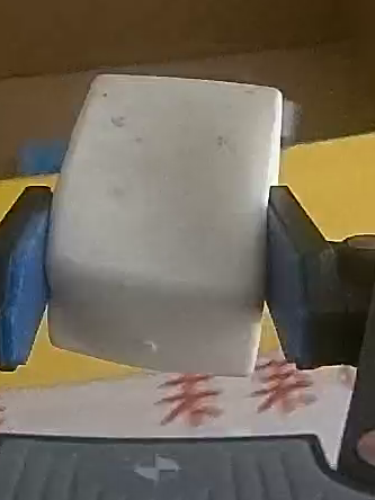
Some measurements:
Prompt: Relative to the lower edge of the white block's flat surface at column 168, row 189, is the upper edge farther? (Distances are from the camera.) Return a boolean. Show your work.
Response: Normal (right, down, forward): (0.02, -0.50, -0.87)
Result: true

